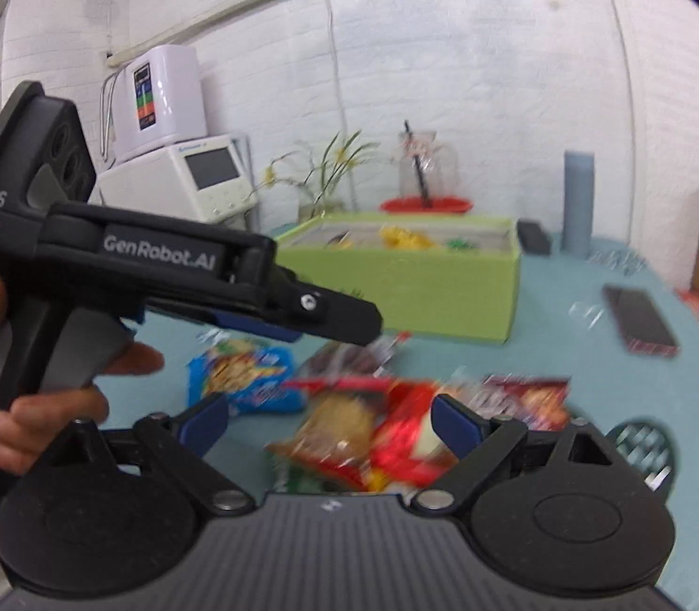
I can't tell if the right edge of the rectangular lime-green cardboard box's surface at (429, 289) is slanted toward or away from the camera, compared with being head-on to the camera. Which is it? Toward the camera
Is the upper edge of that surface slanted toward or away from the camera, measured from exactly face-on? Toward the camera
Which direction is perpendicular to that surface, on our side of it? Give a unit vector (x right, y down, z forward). x=-0.39, y=0.46, z=-0.80
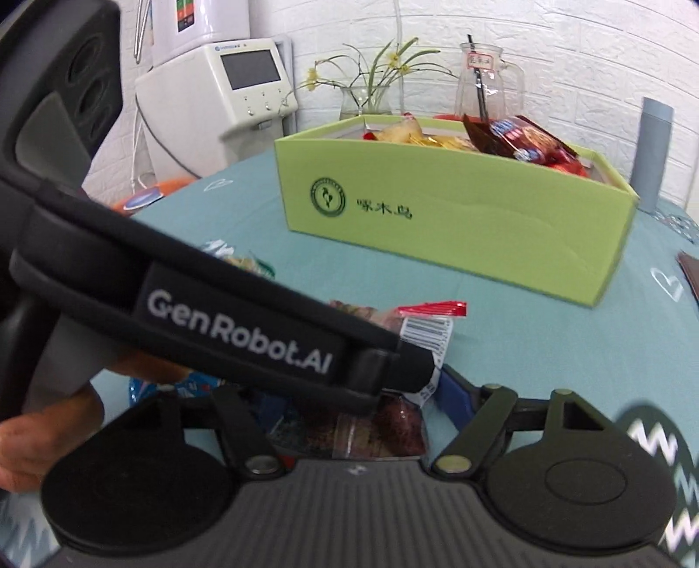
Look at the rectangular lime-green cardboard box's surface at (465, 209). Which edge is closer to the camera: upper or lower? The upper edge
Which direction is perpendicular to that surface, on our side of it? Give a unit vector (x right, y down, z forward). x=-0.51, y=0.56, z=-0.66
